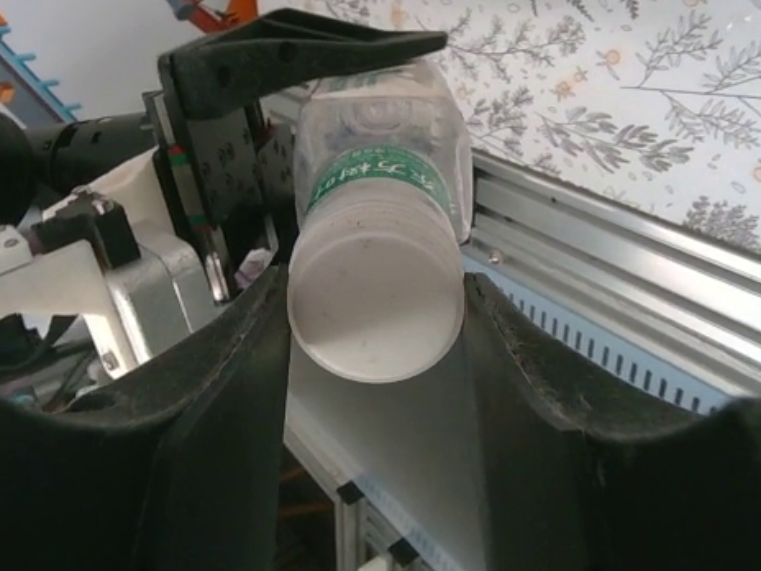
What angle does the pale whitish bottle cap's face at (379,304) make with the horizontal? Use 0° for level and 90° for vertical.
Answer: 51 degrees
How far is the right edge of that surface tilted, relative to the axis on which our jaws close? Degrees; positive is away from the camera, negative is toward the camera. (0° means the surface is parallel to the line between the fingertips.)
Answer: -1
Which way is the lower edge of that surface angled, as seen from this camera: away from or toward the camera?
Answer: away from the camera
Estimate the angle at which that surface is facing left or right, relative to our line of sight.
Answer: 2 degrees left
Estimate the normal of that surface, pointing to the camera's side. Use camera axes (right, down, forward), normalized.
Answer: x=-0.03, y=0.43, z=-0.90
